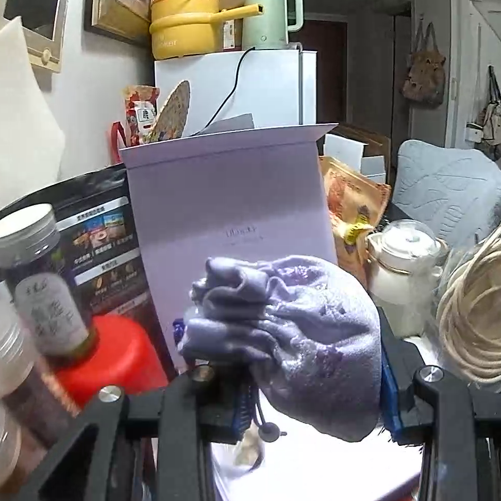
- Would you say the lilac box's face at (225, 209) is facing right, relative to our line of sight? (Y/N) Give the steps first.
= Normal (right, down, forward): (0.26, 0.07, -0.96)
Result: Y
